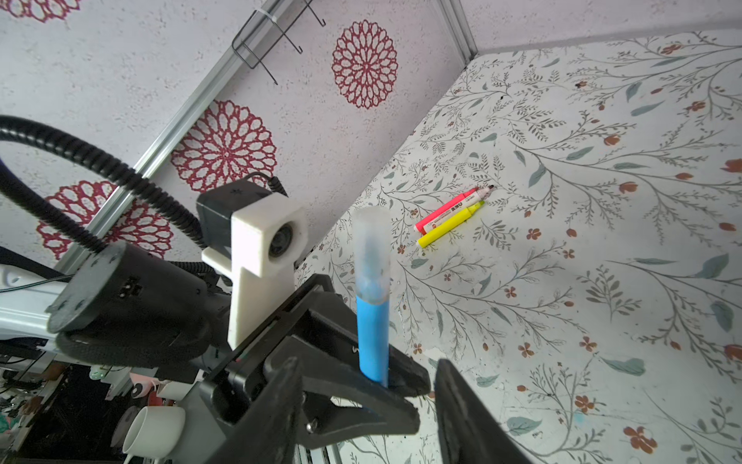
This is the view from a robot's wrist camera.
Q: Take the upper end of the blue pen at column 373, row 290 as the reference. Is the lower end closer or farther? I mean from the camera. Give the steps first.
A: Ends: lower column 373, row 386; upper column 373, row 206
Axis, upper to lower (right, down, forward): [0.01, 0.89, 0.47]
Result: Farther
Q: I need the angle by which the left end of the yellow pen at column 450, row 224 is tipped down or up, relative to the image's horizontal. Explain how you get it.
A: Ends: left column 419, row 245; right column 484, row 201
Result: Down by 33°
